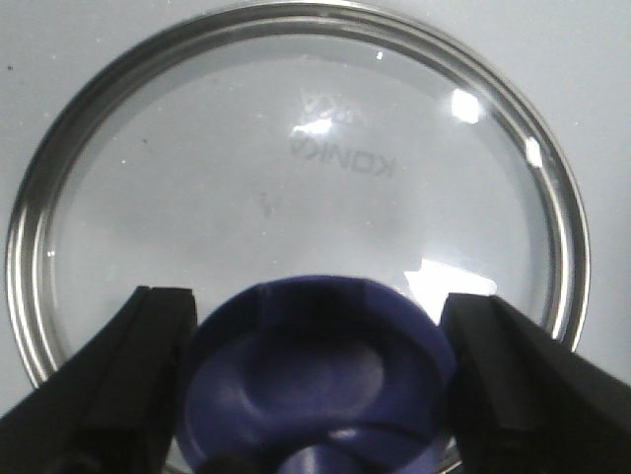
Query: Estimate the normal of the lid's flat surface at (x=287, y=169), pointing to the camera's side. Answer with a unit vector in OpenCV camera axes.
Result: x=0.05, y=0.29, z=-0.95
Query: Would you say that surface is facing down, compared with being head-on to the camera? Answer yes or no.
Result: Yes
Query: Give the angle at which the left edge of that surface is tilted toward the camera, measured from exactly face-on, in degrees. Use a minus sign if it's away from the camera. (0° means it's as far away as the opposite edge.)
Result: 0
